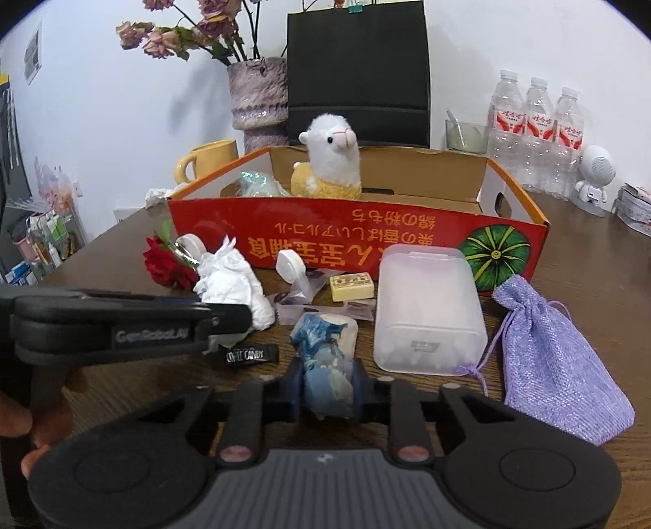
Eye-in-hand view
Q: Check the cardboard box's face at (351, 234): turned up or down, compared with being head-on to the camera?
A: Down
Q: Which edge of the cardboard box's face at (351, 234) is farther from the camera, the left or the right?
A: Left
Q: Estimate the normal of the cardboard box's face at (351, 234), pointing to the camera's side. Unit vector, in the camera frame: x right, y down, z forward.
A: [-0.28, 0.56, -0.78]
